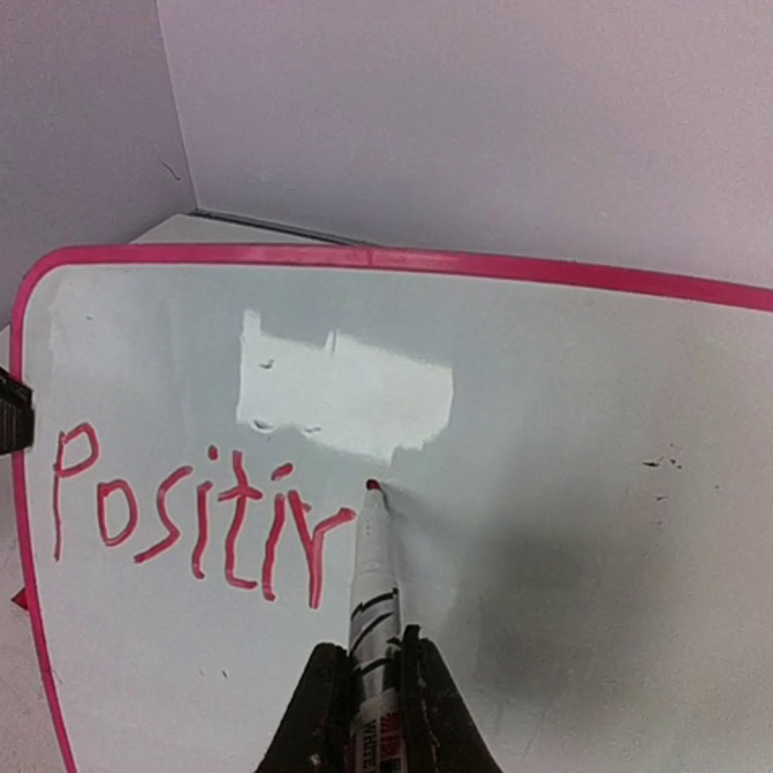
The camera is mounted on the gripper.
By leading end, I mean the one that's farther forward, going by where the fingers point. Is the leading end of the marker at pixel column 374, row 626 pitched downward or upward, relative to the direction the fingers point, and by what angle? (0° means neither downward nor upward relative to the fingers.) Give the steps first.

Ends: upper column 373, row 481; lower column 376, row 772
Axis, lower to upper (right, down, forward): (-0.03, -0.30, 0.95)
Fingers: (-0.03, -0.44, 0.90)
Result: 9° downward.

